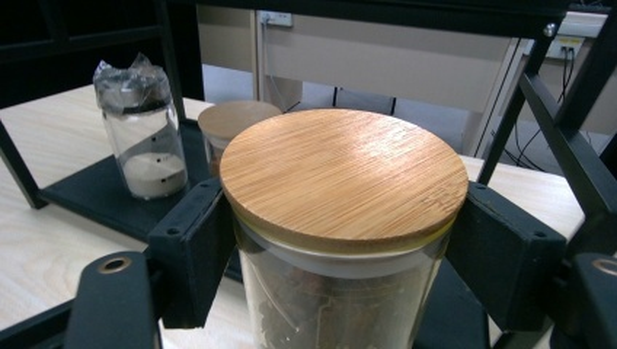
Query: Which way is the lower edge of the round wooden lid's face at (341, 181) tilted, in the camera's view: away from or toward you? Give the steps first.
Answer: Normal (right, down, forward): (0.02, -0.79, -0.61)
Result: Toward
